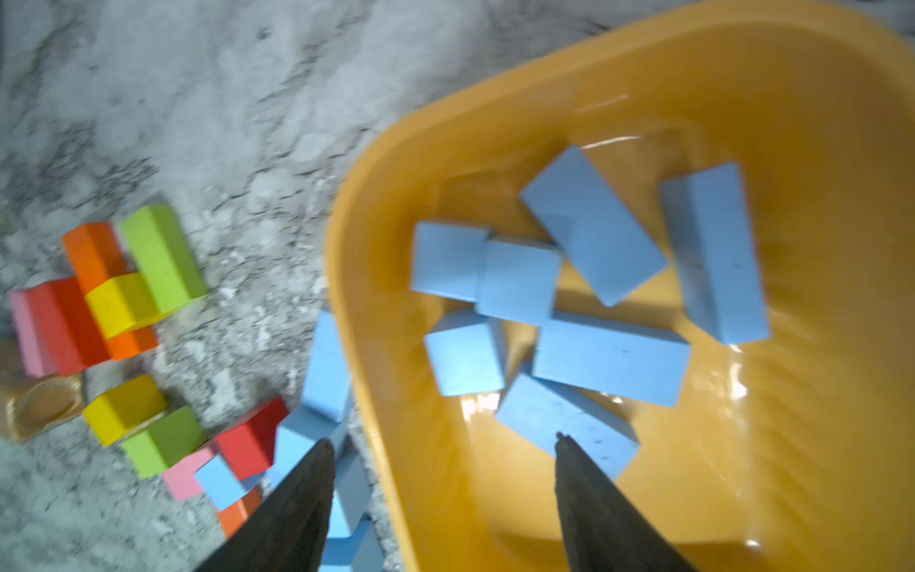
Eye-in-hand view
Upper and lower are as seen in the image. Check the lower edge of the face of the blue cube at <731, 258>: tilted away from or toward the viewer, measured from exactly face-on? Away from the viewer.
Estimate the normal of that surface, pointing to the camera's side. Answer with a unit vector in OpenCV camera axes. x=-0.22, y=0.22, z=-0.95
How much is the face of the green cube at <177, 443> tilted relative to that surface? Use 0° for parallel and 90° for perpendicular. 88 degrees.
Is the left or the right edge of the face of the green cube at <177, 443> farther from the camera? The right edge.
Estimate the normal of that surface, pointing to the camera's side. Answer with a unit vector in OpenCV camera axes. x=0.88, y=-0.35, z=-0.32
